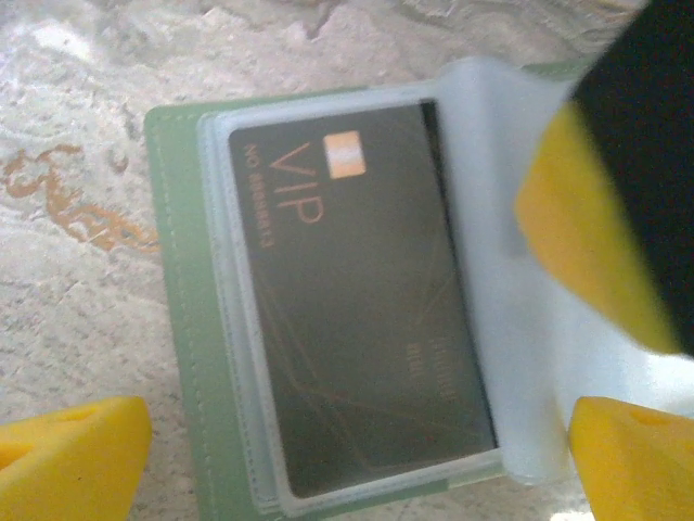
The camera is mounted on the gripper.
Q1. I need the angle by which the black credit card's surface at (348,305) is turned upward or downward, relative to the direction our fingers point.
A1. upward by 32 deg

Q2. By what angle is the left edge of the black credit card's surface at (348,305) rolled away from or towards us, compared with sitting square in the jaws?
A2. towards us by 5 deg

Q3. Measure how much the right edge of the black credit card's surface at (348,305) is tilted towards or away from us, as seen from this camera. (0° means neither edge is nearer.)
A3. away from us by 3 deg

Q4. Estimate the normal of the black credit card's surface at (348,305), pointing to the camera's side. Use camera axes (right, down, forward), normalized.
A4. (0.06, -0.11, -0.99)

